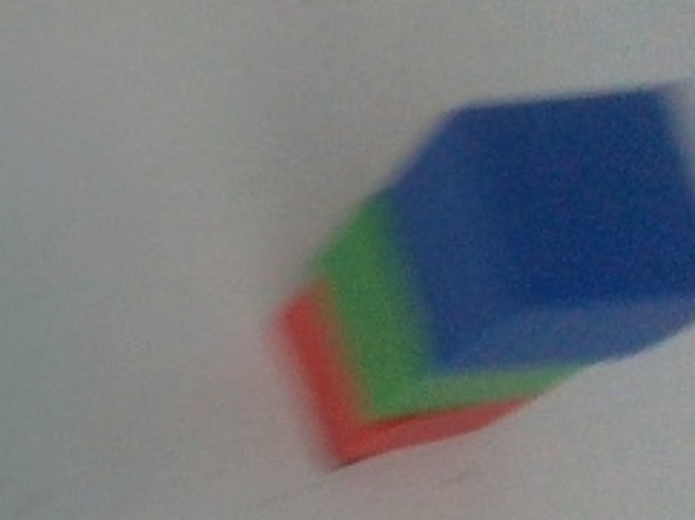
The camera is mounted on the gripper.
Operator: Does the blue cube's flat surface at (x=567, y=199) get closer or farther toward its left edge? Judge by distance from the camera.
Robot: Closer
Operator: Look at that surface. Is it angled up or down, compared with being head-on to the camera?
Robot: Up
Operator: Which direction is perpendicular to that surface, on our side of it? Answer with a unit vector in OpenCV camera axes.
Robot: (0.30, -0.31, -0.90)
